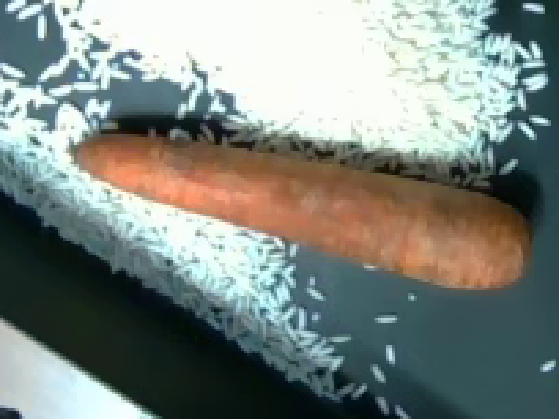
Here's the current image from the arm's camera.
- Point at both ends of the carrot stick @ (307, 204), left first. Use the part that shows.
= (76, 148) and (527, 256)
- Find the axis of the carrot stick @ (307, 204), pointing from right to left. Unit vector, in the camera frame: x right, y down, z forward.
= [-0.96, -0.24, 0.17]
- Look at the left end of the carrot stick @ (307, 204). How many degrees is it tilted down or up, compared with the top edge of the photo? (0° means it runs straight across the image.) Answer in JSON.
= {"direction": "up", "degrees": 13}
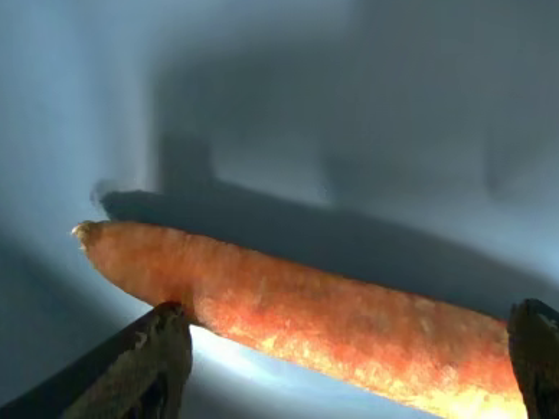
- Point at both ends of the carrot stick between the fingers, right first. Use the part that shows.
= (529, 389) and (71, 235)
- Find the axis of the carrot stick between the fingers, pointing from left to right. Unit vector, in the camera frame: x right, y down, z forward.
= [0.94, 0.33, -0.06]
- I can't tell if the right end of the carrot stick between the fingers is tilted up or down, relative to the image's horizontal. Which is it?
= Down.
